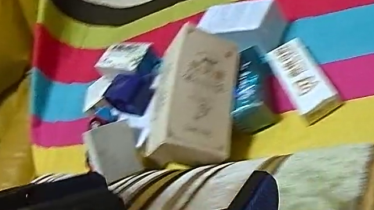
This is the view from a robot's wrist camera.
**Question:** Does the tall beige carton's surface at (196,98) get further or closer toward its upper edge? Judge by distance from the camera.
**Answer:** further

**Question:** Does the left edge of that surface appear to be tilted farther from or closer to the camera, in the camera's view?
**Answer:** closer

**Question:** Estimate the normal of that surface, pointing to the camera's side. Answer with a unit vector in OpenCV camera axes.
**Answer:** (0.35, -0.31, -0.88)

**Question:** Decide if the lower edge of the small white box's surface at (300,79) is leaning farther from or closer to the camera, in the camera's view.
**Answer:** closer

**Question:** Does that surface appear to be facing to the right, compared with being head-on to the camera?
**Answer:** no

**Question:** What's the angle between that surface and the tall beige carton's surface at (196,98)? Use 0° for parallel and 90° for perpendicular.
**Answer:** 60°

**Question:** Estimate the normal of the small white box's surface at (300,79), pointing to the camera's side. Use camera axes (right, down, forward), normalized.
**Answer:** (-0.58, -0.54, -0.61)

